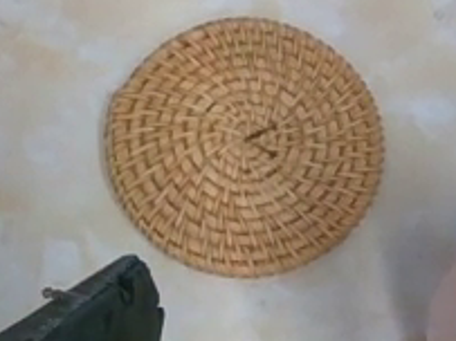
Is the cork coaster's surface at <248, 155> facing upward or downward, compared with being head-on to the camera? upward
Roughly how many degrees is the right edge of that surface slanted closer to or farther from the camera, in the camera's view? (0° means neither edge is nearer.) farther from the camera by 5 degrees
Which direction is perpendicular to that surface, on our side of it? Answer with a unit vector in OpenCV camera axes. x=0.07, y=-0.29, z=-0.95
